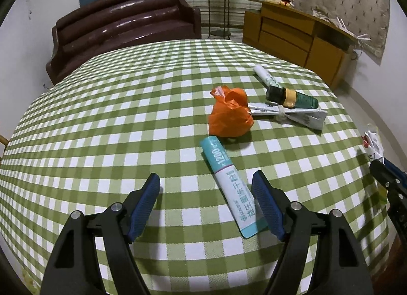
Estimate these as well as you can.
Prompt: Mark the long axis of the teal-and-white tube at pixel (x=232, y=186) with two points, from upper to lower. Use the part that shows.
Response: (x=207, y=137) and (x=256, y=234)

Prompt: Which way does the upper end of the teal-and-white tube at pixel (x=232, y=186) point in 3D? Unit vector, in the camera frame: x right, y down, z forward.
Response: (-0.40, -0.84, 0.36)

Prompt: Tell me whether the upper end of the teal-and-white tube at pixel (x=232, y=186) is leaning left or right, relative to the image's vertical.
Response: left

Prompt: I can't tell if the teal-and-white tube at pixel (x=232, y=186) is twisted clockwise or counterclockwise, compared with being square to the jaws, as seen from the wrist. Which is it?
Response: counterclockwise

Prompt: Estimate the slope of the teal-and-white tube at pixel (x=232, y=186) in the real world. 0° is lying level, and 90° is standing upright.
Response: 10 degrees

